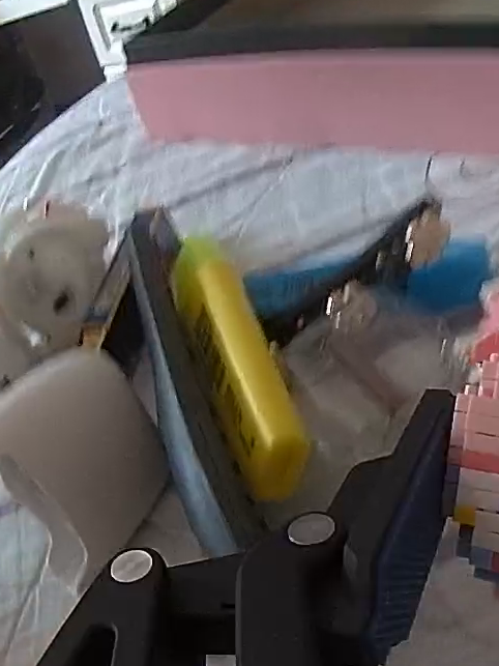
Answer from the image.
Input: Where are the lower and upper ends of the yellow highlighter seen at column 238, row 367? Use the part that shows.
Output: column 291, row 494 and column 195, row 236
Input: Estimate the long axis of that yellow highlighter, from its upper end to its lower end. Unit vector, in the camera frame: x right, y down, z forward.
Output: (0.25, 0.61, -0.75)
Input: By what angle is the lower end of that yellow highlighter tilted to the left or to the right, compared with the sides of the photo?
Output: To the right by 20°
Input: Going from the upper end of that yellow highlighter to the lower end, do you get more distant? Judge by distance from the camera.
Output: No
